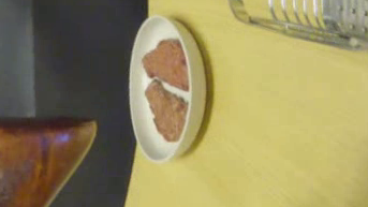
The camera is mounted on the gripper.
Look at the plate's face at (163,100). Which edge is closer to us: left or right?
the right edge
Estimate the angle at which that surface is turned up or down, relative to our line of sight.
down by 2 deg
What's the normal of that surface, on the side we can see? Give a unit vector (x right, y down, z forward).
x=-0.81, y=0.02, z=-0.58
